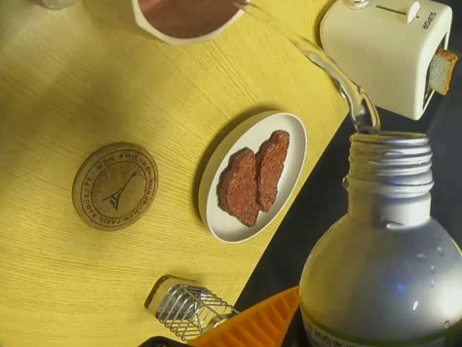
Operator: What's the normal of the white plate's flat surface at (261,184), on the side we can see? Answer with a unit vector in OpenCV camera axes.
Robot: [0.73, 0.35, -0.59]
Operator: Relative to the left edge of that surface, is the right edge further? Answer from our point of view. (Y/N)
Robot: Y
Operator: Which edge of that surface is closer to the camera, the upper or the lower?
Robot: the upper edge
